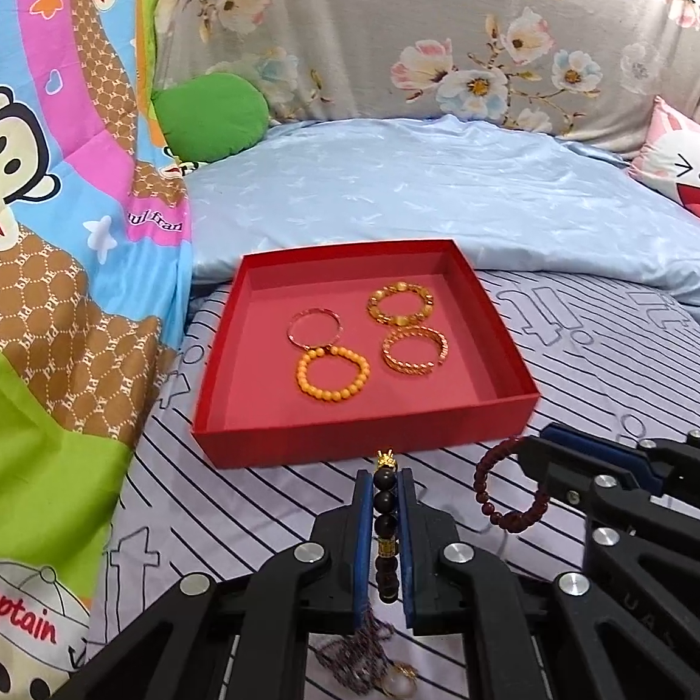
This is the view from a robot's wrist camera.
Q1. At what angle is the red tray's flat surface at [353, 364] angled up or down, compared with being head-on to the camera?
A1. 44° up

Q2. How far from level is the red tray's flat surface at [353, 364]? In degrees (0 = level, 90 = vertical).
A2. 0°

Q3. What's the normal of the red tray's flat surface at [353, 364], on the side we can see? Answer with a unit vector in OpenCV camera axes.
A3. (-0.07, -0.72, -0.69)

